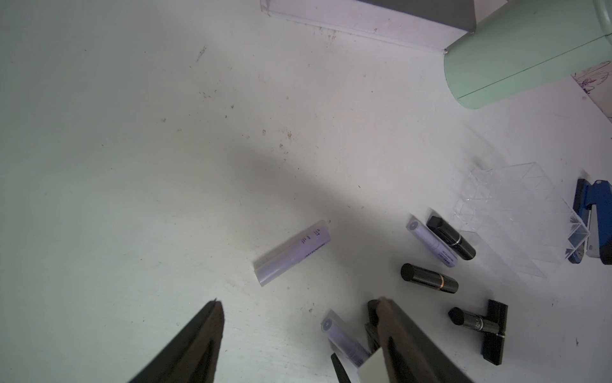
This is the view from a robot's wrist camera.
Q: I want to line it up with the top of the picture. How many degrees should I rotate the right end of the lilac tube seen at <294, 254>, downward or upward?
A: Turn it downward by 36°.
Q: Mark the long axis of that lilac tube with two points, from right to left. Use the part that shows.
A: <327, 230> and <258, 280>
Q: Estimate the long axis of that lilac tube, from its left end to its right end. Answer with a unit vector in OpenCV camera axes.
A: (0.82, -0.49, 0.29)
